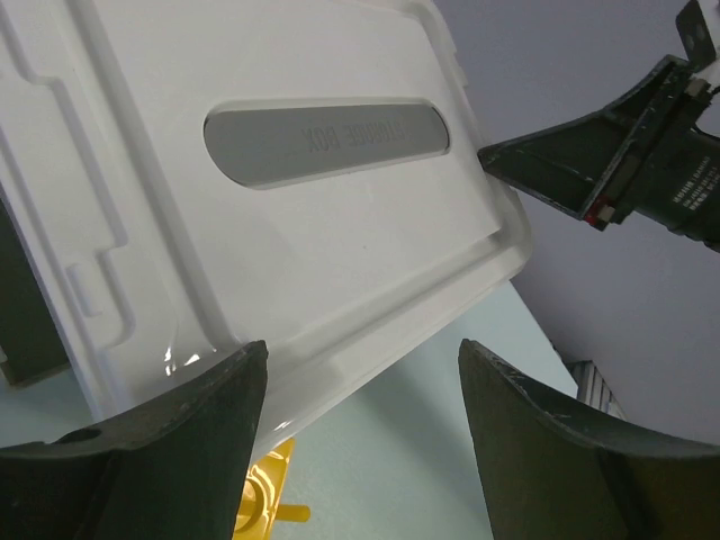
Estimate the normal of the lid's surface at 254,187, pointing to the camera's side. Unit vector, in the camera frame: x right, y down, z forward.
[0.66, -0.28, -0.69]
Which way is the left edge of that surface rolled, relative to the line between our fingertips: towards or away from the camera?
Towards.
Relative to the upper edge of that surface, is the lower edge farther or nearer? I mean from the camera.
Nearer.
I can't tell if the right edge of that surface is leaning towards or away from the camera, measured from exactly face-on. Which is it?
Away.
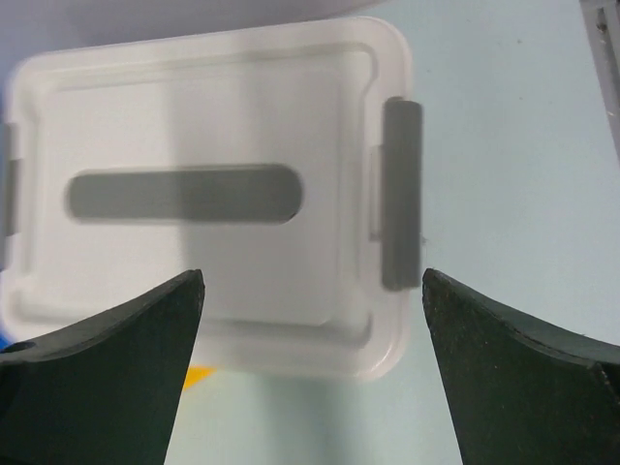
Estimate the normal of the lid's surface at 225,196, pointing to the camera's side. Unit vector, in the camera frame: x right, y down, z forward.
[-0.22, -0.06, -0.97]
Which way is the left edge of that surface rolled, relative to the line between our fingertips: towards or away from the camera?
Away.
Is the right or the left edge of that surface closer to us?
Right.
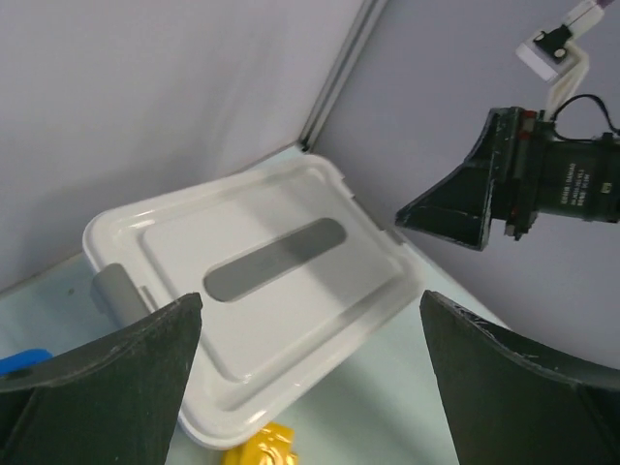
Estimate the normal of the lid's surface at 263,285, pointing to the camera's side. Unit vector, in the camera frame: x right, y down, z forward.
[0.38, -0.58, -0.72]
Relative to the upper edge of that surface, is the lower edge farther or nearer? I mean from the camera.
Nearer.
